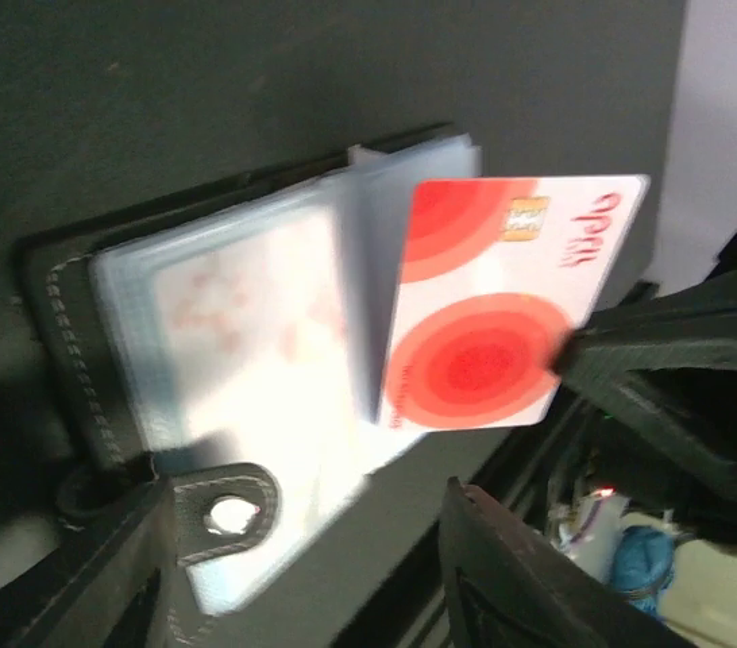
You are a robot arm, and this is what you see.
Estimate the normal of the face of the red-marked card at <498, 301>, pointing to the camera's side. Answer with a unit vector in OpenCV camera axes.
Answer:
(0.19, 0.63, -0.75)
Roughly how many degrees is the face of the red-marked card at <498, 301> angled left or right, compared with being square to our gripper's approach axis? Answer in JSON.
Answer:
{"direction": "right", "degrees": 7}
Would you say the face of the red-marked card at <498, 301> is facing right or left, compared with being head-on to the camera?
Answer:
right
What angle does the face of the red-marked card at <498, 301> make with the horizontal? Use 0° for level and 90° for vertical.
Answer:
47 degrees
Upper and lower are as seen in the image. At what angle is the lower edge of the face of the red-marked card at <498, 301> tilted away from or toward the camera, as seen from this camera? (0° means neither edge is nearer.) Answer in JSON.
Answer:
{"direction": "away", "degrees": 40}
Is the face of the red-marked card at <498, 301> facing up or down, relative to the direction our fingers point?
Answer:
down
